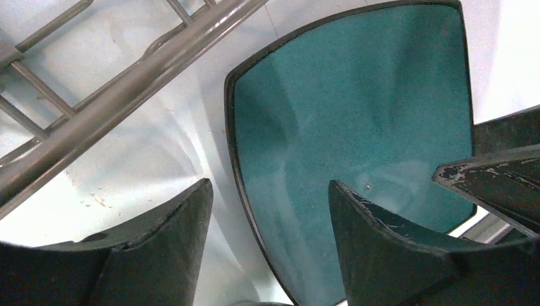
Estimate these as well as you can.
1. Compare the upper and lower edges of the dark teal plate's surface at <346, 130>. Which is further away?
Lower.
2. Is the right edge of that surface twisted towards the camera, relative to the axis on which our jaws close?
Nope.
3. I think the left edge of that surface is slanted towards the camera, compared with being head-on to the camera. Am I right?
Yep.
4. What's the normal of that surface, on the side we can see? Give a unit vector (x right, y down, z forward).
x=0.35, y=0.20, z=-0.91
